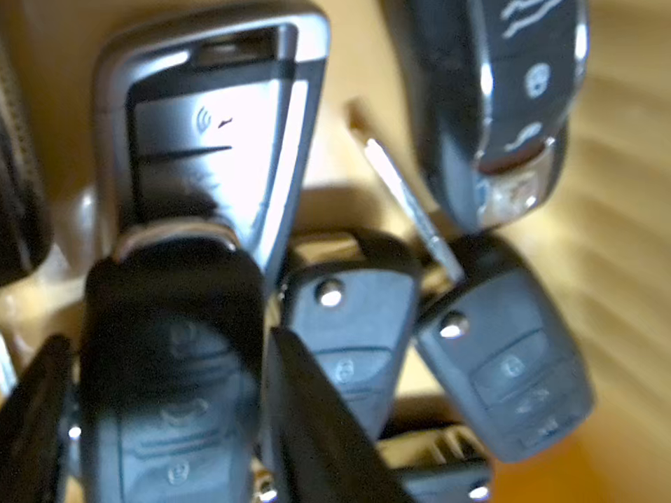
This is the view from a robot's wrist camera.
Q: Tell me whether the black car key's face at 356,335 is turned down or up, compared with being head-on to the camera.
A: Down
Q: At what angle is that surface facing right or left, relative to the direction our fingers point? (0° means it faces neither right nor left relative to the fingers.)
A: 7° right
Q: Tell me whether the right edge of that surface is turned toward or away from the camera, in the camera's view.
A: Away
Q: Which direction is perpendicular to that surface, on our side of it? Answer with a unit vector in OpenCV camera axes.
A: (0.42, 0.50, -0.76)
